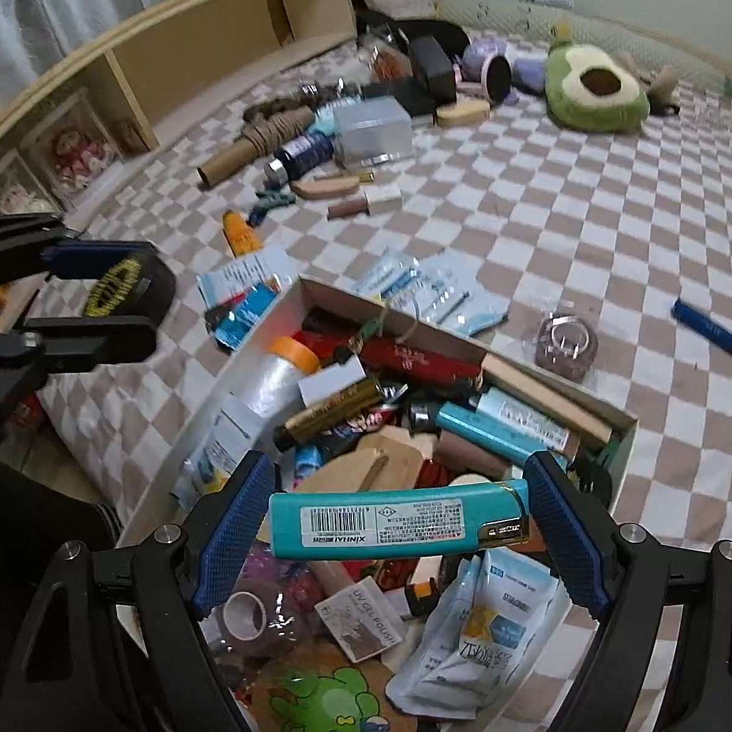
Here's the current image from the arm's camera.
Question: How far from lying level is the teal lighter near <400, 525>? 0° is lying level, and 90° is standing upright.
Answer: 10°

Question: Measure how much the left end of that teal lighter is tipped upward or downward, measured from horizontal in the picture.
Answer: 4° downward

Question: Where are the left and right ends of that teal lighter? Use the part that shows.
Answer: <269, 527> and <530, 509>

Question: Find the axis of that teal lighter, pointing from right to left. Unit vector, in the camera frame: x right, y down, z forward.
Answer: x=-1.00, y=0.05, z=0.02

